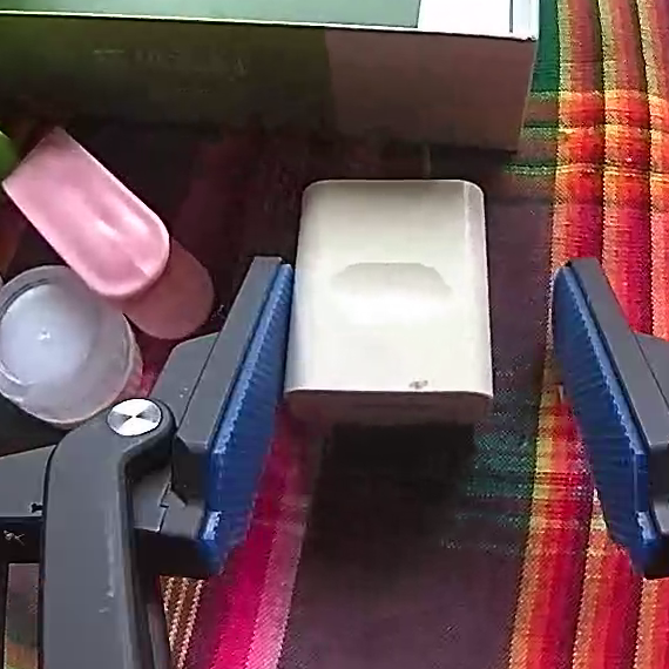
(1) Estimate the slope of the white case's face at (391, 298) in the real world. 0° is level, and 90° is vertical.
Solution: 4°.
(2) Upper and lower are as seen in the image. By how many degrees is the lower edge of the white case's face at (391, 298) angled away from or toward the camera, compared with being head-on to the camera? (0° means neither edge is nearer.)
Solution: 25° toward.
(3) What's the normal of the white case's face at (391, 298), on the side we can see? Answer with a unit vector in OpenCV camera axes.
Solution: x=-0.05, y=-0.37, z=-0.93
